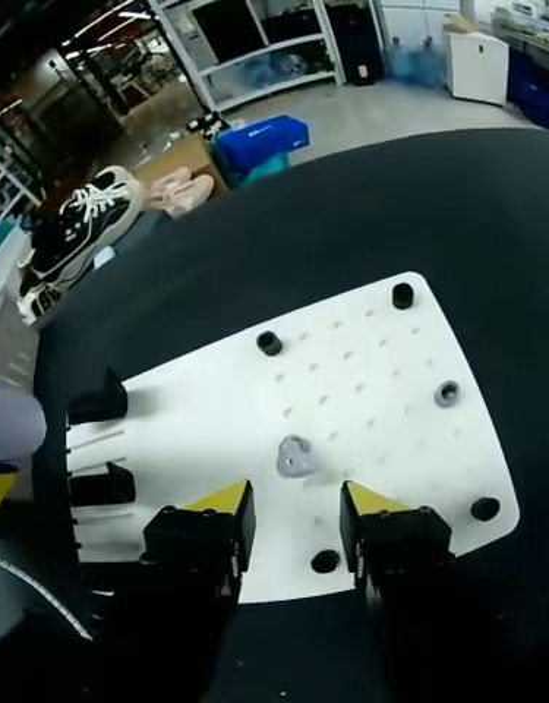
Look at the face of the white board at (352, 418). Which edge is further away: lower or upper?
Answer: Upper.
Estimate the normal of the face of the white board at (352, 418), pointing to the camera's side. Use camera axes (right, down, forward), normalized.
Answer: [-0.33, -0.39, -0.86]
